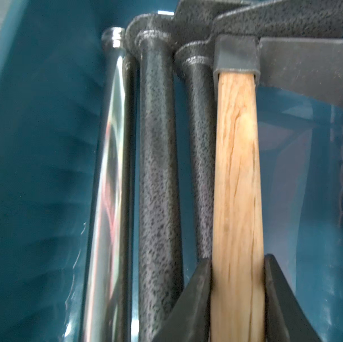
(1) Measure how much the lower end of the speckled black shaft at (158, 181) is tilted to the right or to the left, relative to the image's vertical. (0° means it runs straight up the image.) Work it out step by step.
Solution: Ends: lower (163, 337); upper (154, 37)
Result: Right by 2°.
